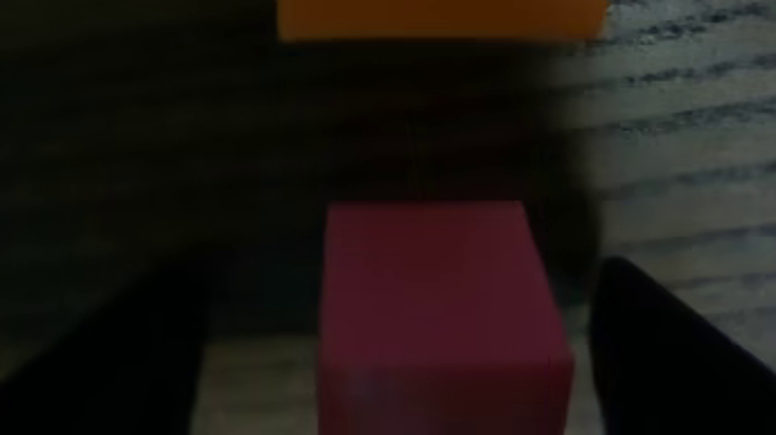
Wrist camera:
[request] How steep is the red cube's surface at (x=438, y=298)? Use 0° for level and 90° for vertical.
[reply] 89 degrees
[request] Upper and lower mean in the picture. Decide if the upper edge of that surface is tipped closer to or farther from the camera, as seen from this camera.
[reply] farther from the camera
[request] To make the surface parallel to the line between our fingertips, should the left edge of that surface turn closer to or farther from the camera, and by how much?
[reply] 0 degrees
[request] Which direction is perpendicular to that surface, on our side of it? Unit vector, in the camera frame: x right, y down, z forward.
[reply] (-0.02, -0.79, -0.61)
